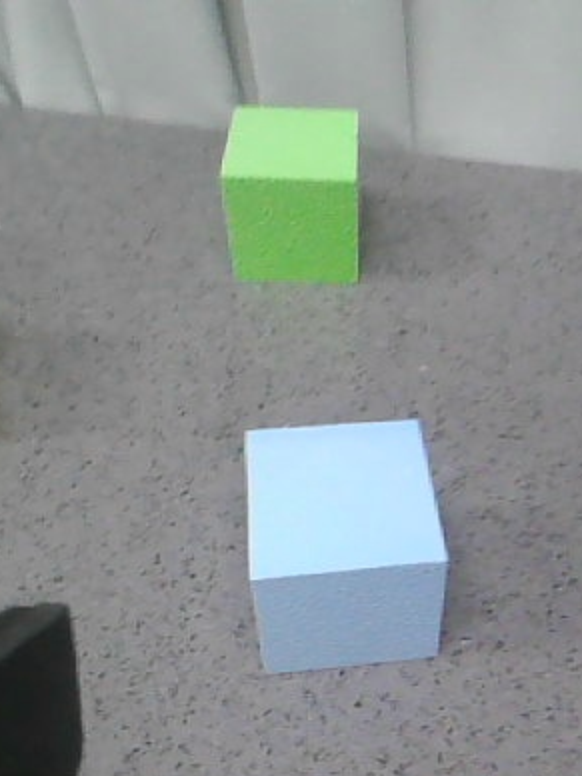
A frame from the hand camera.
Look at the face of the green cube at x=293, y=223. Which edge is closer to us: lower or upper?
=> upper
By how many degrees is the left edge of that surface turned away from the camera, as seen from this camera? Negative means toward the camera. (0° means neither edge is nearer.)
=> 3
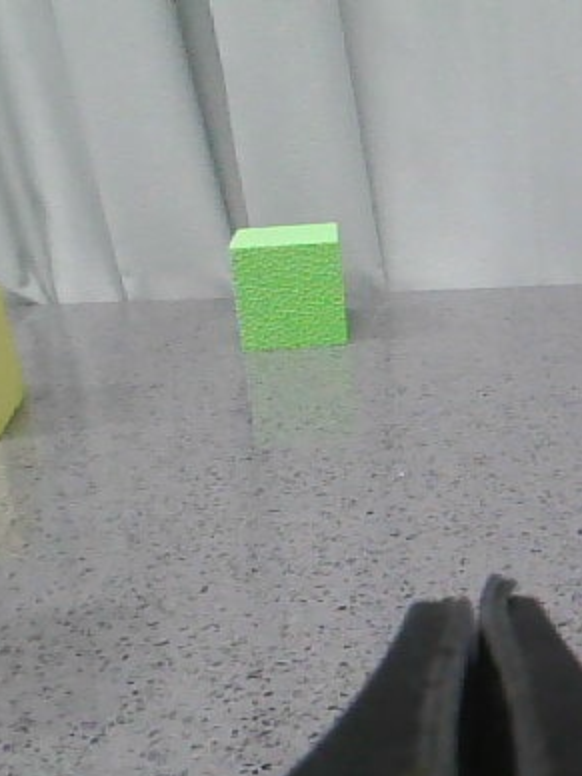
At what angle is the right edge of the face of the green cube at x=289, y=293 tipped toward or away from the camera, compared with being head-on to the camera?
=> 0 degrees
